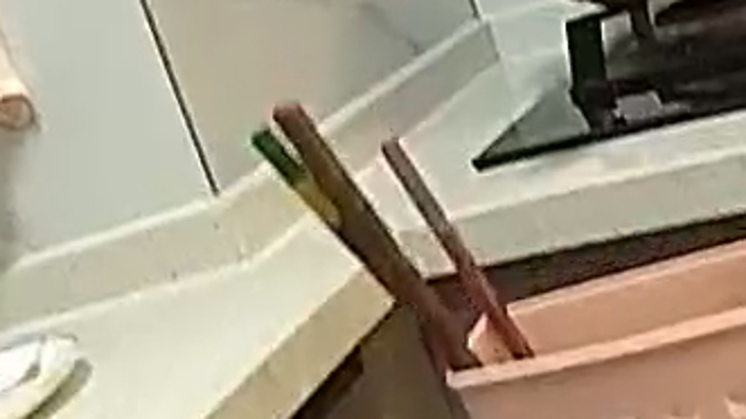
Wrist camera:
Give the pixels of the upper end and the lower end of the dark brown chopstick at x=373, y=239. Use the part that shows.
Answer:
x=277, y=106 and x=470, y=372
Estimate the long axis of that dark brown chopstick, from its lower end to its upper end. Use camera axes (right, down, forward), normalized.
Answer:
[-0.57, -0.79, -0.21]
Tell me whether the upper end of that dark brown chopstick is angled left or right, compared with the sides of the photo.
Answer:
left
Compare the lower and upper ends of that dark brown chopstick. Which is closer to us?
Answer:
the upper end
